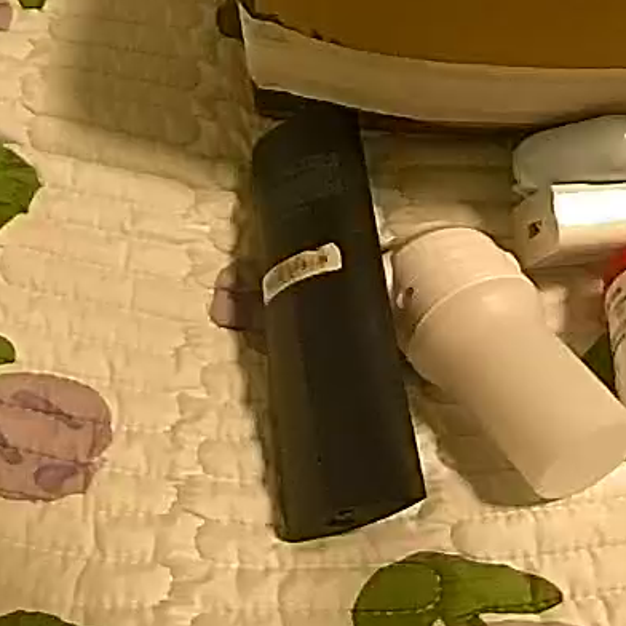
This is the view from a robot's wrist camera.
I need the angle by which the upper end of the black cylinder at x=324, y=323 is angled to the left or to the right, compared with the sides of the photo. 8 degrees to the left
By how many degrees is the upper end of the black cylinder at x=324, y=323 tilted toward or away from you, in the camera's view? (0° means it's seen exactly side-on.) 33 degrees away from me
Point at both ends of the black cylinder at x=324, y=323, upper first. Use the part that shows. x=297, y=105 and x=357, y=536
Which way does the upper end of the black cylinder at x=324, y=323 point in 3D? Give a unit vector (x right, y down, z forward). (-0.09, -0.85, 0.53)
